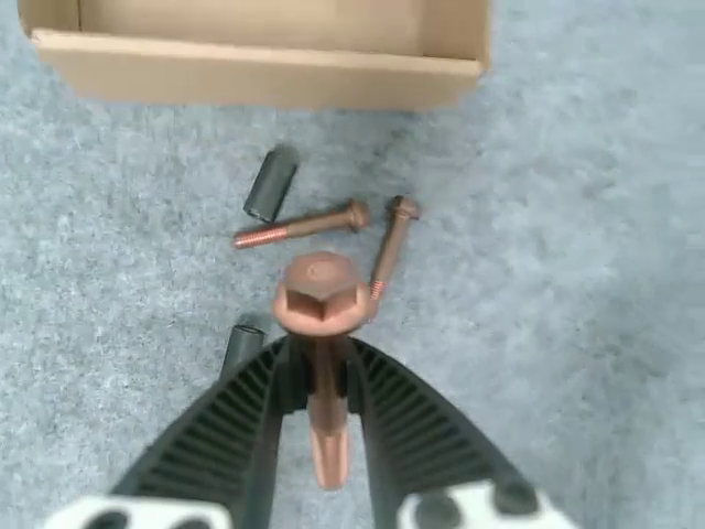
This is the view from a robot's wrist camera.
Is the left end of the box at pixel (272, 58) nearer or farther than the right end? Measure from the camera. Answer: Nearer.
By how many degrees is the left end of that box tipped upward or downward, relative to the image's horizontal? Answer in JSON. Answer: {"direction": "none", "degrees": 0}
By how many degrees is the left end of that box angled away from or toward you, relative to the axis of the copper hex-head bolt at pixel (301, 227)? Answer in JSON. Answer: {"direction": "toward", "degrees": 3}
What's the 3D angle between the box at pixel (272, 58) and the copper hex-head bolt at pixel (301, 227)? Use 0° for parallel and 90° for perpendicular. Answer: 8 degrees.
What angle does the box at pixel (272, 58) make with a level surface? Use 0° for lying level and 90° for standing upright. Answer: 2 degrees.
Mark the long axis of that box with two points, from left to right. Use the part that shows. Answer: (28, 61) and (490, 57)
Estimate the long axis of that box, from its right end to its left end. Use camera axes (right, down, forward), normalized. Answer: (-0.95, 0.12, -0.28)
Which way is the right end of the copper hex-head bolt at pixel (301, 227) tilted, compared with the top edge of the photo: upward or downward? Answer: Up.
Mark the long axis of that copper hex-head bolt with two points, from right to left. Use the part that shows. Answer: (369, 213) and (232, 242)
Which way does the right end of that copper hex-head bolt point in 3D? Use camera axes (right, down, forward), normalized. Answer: (0.96, -0.22, 0.18)
